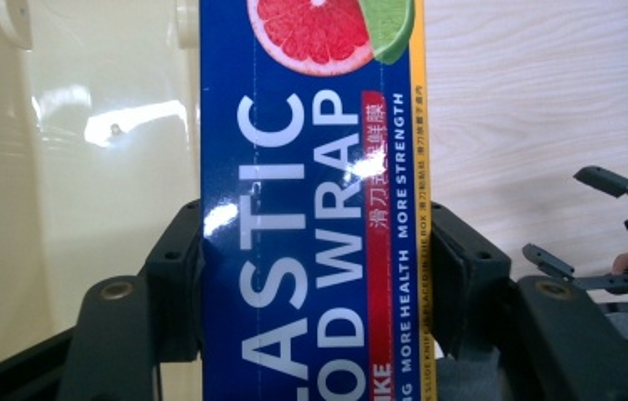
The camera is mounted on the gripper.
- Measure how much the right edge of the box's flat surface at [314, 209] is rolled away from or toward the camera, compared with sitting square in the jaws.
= 1 deg away from the camera
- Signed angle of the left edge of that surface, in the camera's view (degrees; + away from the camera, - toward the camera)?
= -7
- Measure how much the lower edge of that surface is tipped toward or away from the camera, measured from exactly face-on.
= 0 deg
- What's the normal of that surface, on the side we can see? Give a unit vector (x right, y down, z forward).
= (0.12, -0.03, -0.99)
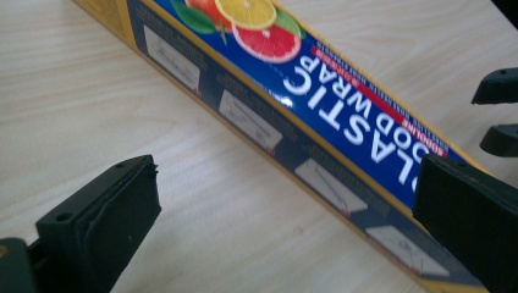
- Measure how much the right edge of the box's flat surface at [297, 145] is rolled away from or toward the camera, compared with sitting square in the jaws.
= 34 deg toward the camera
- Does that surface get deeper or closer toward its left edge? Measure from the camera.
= Deeper
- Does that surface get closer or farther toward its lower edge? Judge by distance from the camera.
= Farther
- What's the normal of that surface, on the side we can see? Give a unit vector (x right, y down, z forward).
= (-0.56, 0.68, -0.48)
